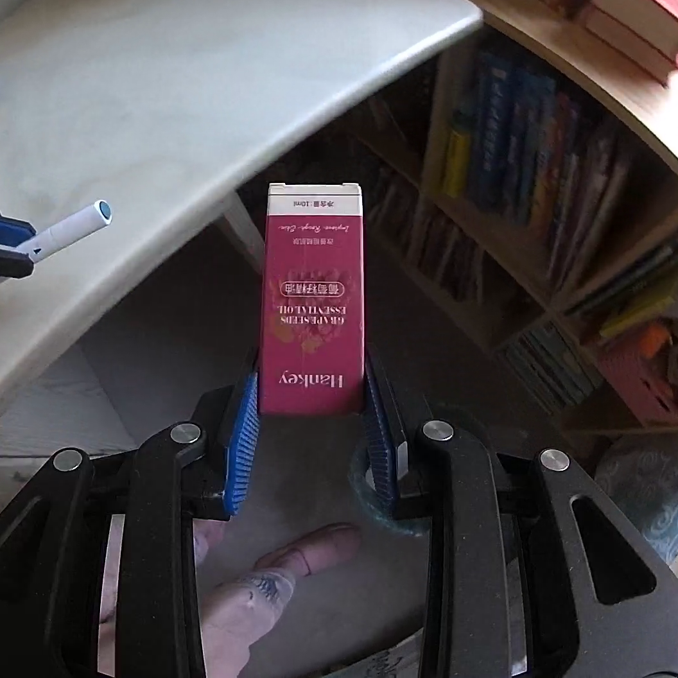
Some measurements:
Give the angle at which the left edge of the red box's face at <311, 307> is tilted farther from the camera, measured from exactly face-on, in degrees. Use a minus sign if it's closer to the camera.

4

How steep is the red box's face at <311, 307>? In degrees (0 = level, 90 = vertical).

8°.

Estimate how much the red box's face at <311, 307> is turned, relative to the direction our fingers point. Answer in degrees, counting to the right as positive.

-5

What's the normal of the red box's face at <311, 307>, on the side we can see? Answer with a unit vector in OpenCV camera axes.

x=0.00, y=-0.05, z=-1.00

